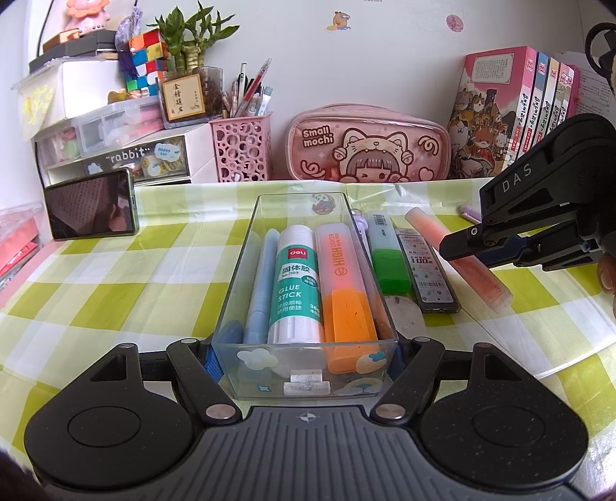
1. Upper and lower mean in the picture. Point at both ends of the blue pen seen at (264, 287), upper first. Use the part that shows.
(274, 229) and (254, 345)
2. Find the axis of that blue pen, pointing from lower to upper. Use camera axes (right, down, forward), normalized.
x=-0.02, y=-0.51, z=0.86
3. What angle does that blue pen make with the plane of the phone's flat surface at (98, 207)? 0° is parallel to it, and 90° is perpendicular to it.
78°
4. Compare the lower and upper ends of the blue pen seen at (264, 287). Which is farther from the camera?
Upper
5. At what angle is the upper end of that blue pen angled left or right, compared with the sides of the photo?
Right by 10°
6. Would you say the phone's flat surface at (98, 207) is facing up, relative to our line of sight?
No
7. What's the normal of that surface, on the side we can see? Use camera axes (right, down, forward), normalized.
x=0.00, y=0.32, z=-0.95
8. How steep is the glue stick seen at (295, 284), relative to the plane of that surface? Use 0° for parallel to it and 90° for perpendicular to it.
77°
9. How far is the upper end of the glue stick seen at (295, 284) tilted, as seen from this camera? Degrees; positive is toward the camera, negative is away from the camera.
-54
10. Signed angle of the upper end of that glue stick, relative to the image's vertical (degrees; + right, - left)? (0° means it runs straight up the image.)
1
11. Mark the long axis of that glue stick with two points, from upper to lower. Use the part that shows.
(296, 225) and (295, 344)
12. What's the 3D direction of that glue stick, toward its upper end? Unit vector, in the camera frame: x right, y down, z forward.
x=-0.02, y=-0.53, z=0.85
